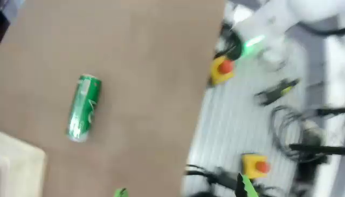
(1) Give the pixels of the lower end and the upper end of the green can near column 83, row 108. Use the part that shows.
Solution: column 76, row 141 and column 92, row 75
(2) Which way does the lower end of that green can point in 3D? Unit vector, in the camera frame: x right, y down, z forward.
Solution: [-0.20, 0.95, -0.23]
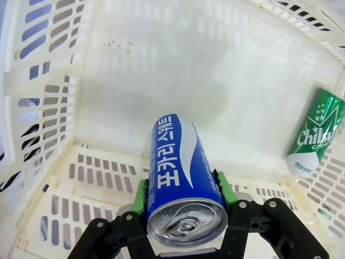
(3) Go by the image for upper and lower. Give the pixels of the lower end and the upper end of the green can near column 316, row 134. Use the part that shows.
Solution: column 295, row 173 and column 332, row 93
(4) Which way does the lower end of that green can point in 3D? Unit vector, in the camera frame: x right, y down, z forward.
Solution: [-0.26, 0.89, 0.37]
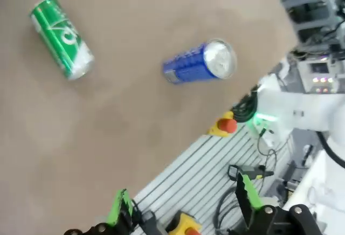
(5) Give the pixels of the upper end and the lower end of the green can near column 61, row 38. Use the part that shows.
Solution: column 40, row 2 and column 85, row 74
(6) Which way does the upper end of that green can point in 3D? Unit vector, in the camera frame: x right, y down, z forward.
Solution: [-0.51, -0.80, -0.31]
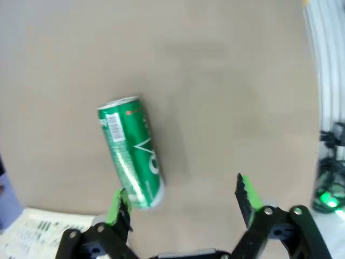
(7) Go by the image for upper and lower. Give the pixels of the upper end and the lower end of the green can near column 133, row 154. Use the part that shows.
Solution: column 116, row 100 and column 152, row 207
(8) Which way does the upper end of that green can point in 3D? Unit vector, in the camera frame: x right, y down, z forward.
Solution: [-0.24, -0.94, -0.26]
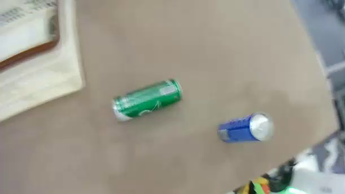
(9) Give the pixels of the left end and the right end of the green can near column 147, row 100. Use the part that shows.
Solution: column 114, row 113 and column 180, row 87
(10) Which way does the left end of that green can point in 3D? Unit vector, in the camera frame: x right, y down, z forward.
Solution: [-0.90, 0.33, -0.29]
